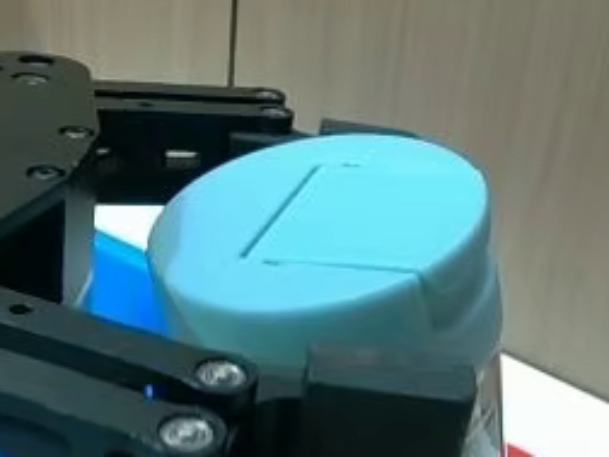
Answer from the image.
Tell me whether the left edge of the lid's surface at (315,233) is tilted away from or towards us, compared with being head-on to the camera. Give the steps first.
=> Normal (right, down, forward): x=-0.13, y=-0.85, z=-0.50
Result: away from us
